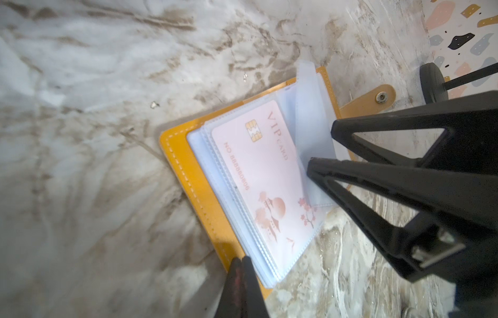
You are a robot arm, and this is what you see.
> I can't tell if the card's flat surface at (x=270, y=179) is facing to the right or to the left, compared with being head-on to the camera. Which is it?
Right.
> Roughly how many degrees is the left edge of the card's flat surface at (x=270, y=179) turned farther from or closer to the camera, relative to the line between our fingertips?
Closer by 31°.
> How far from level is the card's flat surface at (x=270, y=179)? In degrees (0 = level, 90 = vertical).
2°.
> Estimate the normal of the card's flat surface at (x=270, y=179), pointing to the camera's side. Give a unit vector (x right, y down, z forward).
(0.56, -0.15, -0.82)
